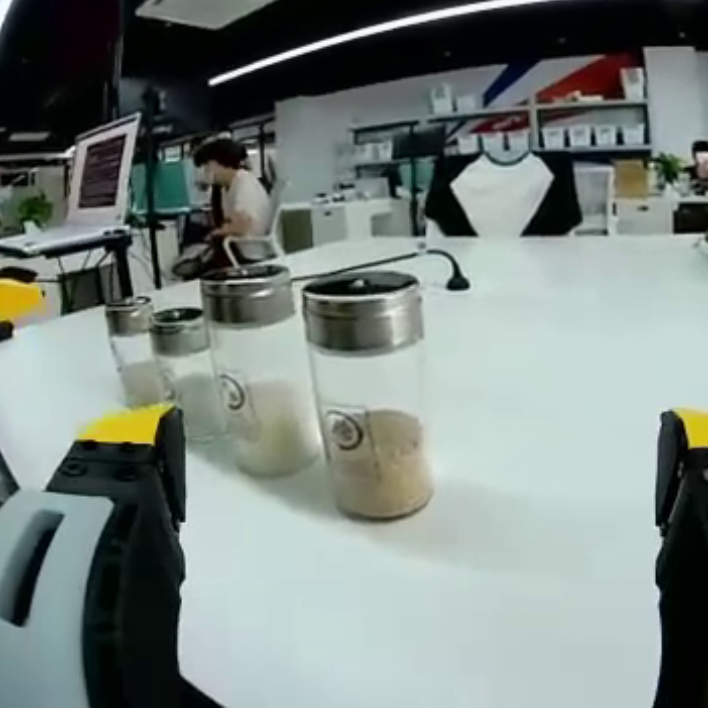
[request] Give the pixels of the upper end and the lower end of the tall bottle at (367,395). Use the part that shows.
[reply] (355,267) and (384,520)
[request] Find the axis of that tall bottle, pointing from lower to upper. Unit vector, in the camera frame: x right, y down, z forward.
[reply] [-0.09, -0.92, -0.39]
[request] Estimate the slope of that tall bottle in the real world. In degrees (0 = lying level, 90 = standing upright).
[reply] 89°.
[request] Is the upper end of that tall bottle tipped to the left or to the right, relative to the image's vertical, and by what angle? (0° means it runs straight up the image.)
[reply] Left by 7°.
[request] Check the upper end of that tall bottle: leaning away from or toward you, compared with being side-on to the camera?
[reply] Toward.
